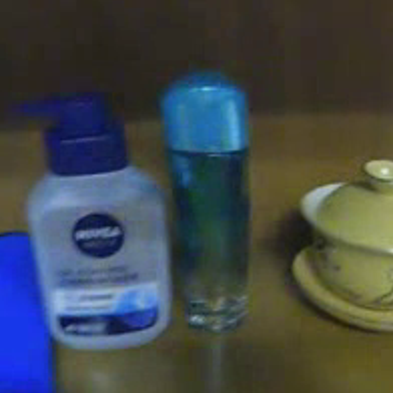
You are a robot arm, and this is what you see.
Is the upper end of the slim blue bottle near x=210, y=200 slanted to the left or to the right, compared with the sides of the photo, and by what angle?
left by 3°
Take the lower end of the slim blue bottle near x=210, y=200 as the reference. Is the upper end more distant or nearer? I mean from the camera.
nearer
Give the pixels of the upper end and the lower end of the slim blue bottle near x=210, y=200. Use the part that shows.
x=197, y=73 and x=211, y=329
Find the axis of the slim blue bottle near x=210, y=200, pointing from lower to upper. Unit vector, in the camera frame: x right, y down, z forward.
[-0.02, -0.90, -0.43]
